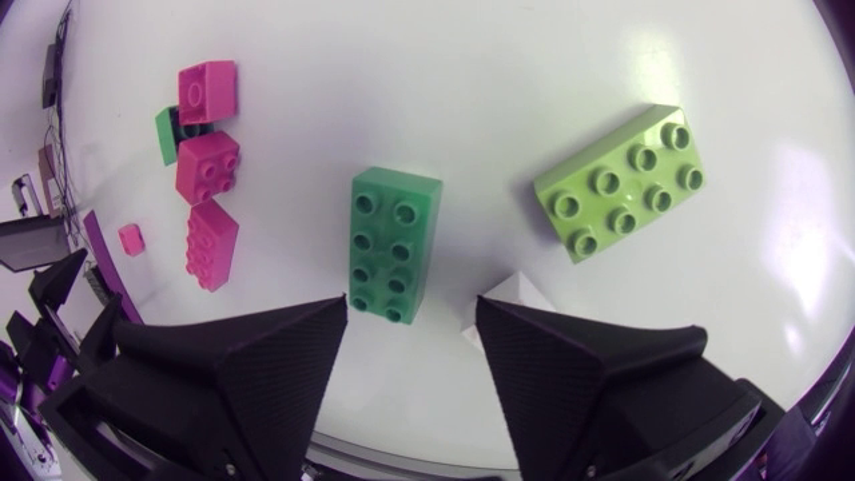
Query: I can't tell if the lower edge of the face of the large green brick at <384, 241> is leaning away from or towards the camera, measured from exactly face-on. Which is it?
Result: away
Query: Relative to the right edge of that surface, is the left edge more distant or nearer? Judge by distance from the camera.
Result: more distant
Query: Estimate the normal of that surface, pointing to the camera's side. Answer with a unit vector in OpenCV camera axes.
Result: x=-0.28, y=0.41, z=-0.87
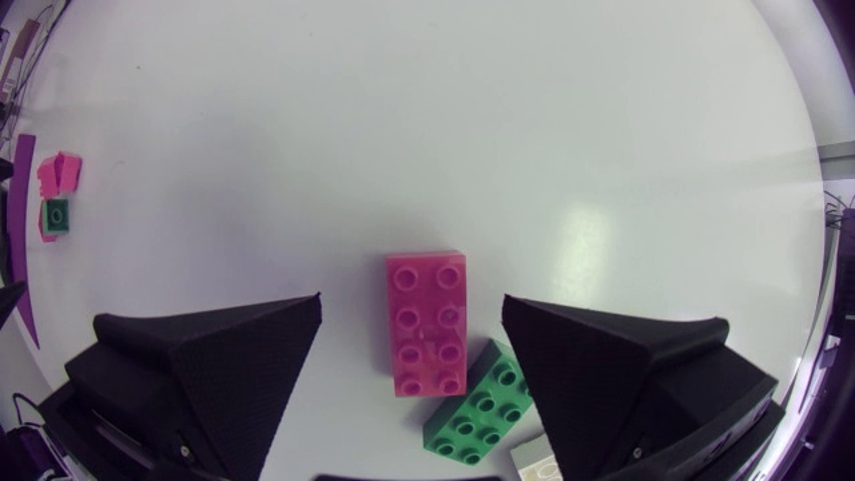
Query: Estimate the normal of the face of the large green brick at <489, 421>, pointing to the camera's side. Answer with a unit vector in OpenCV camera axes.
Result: x=0.01, y=0.04, z=-1.00
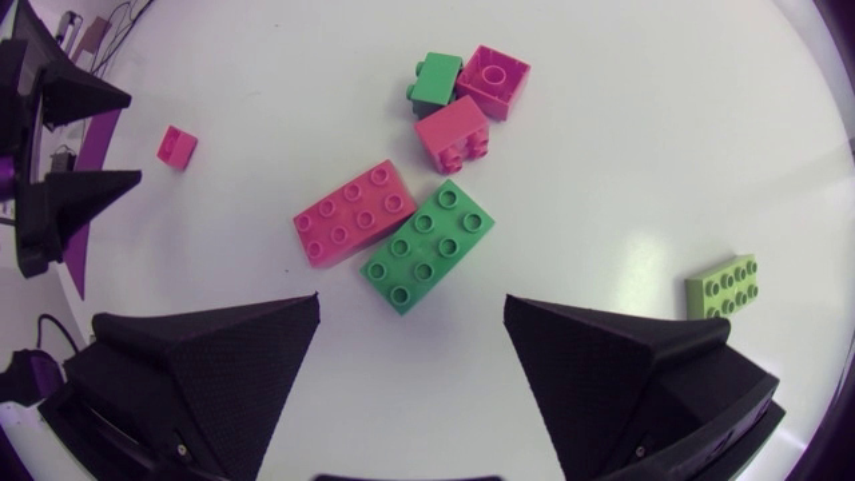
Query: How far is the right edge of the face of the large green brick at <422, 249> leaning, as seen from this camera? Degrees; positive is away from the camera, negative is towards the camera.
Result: -9
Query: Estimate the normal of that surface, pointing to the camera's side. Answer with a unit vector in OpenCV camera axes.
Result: x=-0.14, y=-0.08, z=-0.99
